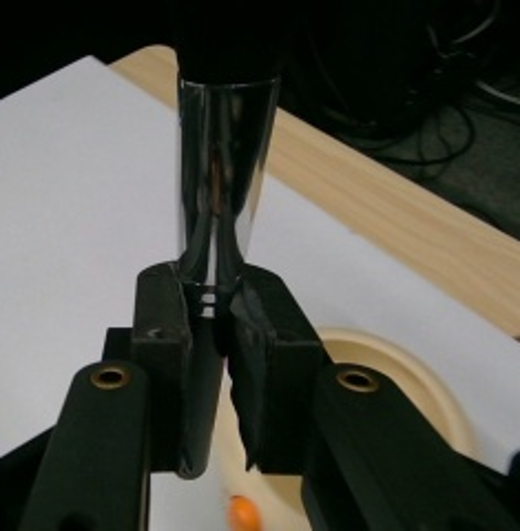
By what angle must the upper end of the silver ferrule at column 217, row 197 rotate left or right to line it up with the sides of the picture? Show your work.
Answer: Ends: upper column 230, row 74; lower column 205, row 311
Result: Turn it 6° left
